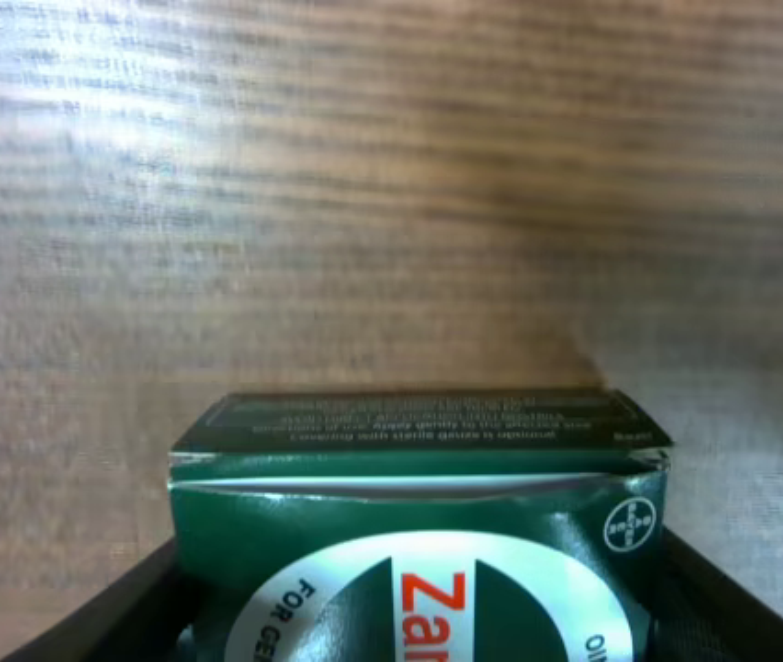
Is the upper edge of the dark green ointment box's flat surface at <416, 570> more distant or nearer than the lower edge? nearer
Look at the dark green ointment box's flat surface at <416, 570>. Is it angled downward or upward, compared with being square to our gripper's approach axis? upward
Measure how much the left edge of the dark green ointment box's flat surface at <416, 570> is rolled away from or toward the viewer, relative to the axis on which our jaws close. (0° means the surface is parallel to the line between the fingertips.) 0 degrees
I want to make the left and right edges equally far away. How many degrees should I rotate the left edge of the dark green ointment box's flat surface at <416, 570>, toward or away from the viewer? turn it 2 degrees toward the viewer
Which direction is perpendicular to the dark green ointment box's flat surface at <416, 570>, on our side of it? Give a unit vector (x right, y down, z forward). x=-0.06, y=0.27, z=-0.96
